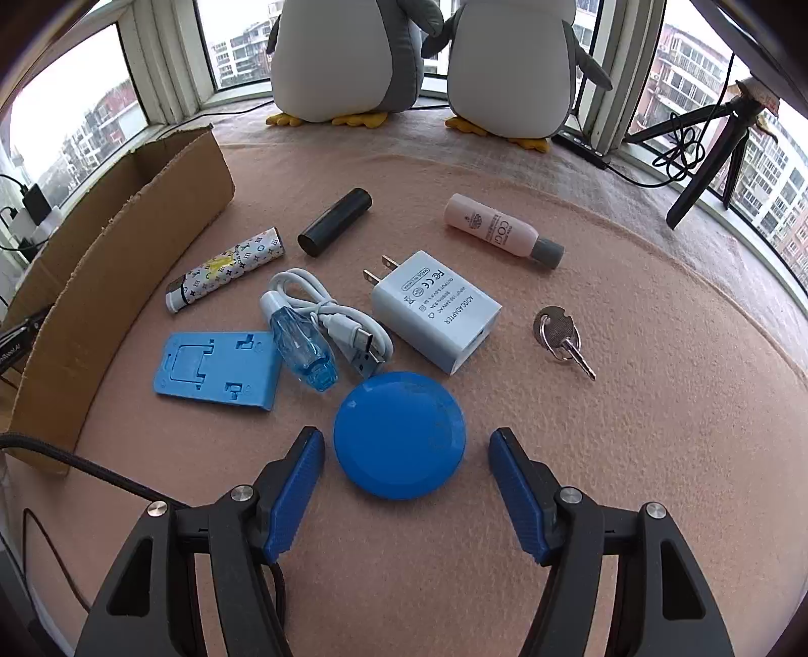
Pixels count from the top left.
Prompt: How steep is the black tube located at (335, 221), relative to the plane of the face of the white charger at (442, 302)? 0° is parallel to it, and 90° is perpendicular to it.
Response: 0 deg.

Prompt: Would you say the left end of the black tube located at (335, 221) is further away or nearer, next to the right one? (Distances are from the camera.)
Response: Nearer.

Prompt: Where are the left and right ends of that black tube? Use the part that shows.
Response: (303, 251) and (368, 193)

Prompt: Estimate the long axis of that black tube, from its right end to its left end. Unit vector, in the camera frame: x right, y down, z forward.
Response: x=-0.53, y=0.73, z=-0.43

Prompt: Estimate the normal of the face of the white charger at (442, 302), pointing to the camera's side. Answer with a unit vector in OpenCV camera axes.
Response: x=0.01, y=-0.50, z=-0.86

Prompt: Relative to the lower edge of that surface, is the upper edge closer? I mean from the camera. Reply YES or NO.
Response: NO

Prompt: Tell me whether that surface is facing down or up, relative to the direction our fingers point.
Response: Up.

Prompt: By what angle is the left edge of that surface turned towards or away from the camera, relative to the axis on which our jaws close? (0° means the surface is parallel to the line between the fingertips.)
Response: 1 deg towards.

